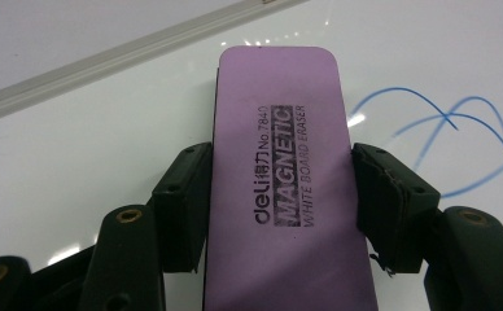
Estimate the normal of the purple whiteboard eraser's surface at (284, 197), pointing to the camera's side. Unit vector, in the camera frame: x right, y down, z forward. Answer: x=0.02, y=-0.39, z=-0.92
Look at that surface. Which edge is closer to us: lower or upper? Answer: The lower edge
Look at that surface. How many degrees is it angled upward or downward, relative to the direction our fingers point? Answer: 40 degrees upward
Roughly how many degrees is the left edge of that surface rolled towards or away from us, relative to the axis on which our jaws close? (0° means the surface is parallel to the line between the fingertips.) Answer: 2 degrees towards us
